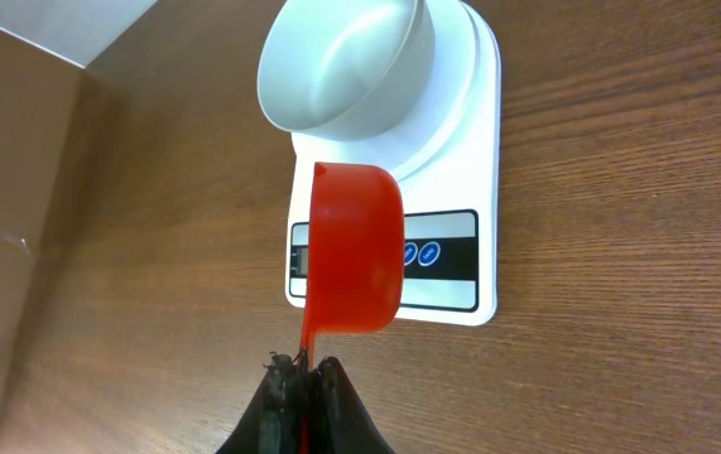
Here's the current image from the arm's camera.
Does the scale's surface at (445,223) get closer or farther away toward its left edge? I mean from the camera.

Farther away

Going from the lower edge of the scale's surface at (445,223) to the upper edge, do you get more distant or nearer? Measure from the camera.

More distant

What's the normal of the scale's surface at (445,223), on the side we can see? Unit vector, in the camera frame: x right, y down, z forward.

x=-0.57, y=-0.15, z=-0.81

